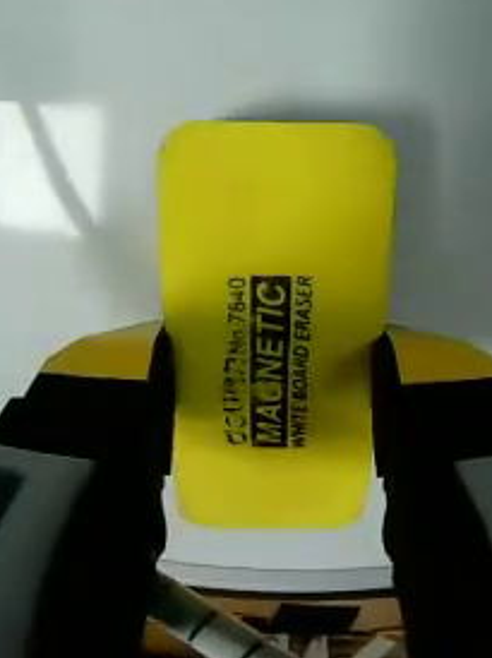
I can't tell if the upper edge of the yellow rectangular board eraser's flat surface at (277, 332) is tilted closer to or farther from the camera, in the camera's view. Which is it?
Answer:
Closer
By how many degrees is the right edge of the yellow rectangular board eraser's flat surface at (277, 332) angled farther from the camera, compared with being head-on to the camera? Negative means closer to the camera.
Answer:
0
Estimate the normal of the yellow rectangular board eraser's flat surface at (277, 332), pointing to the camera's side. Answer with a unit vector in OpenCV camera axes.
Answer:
[-0.06, 0.38, -0.92]
